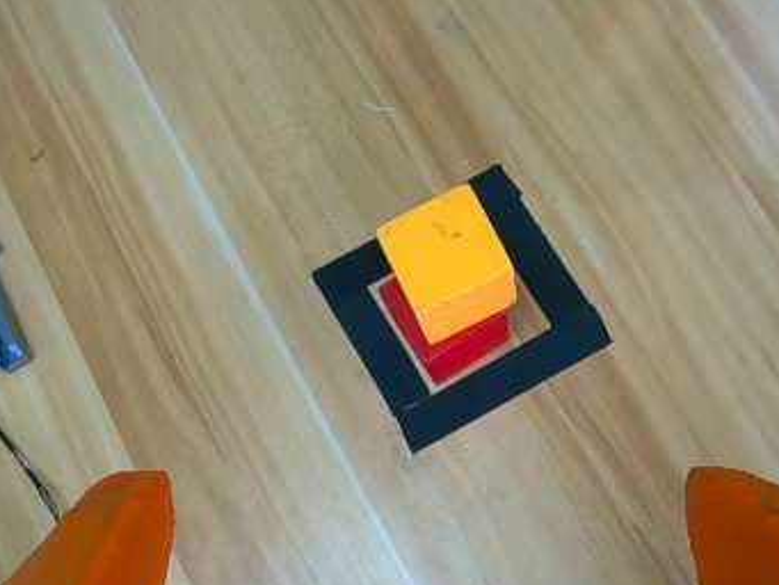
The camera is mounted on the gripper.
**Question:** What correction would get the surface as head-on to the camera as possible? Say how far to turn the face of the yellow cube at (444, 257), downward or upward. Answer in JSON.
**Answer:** {"turn": "down", "degrees": 23}

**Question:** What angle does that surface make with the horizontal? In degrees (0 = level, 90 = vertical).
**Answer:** 1°

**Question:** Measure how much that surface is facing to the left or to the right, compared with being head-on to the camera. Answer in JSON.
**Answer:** {"direction": "left", "degrees": 7}

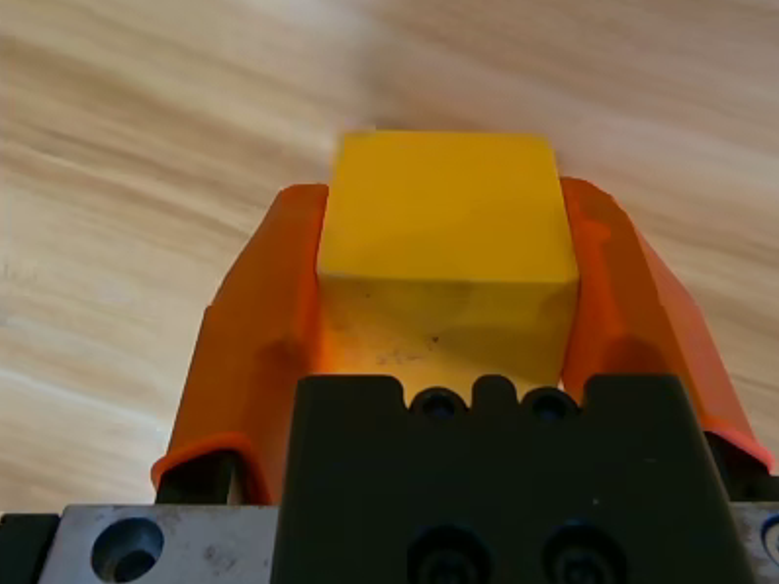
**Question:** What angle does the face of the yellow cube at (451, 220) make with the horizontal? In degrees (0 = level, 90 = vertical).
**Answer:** 83°

